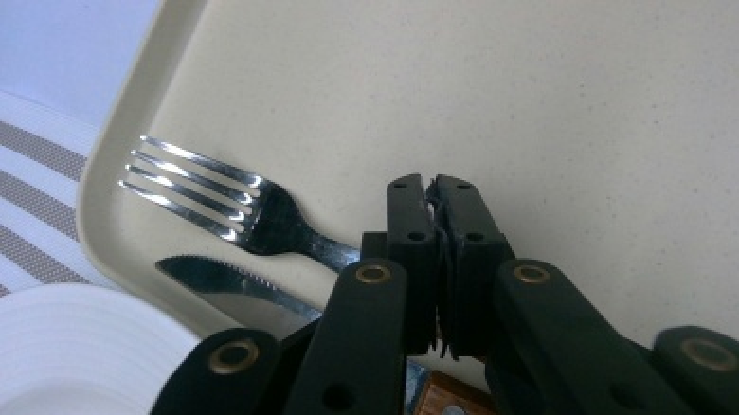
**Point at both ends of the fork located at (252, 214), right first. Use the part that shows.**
(356, 263) and (128, 156)

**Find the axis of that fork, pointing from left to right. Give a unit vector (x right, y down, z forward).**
[0.81, 0.32, -0.50]

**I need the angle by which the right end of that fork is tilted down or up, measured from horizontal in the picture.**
down by 25 deg

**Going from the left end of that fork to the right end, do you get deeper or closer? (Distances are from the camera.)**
closer

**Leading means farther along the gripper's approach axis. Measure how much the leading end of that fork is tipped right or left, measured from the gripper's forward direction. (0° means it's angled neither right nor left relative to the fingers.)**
left by 59 deg

